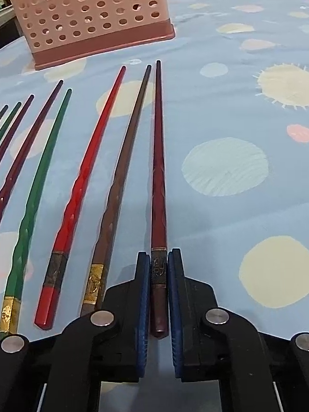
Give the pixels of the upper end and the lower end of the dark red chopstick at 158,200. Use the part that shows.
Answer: 158,61 and 159,338
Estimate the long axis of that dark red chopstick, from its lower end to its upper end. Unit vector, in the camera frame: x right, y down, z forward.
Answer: [0.01, -0.79, 0.62]
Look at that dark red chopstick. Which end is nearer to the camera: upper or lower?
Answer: the lower end
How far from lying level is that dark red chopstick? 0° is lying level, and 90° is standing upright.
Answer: 1 degree
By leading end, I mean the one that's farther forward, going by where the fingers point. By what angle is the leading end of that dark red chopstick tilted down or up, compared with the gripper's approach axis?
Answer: 34 degrees up
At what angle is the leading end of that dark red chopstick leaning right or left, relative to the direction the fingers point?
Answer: 1 degree left
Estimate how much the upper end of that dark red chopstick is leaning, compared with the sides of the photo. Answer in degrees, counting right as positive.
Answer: 0
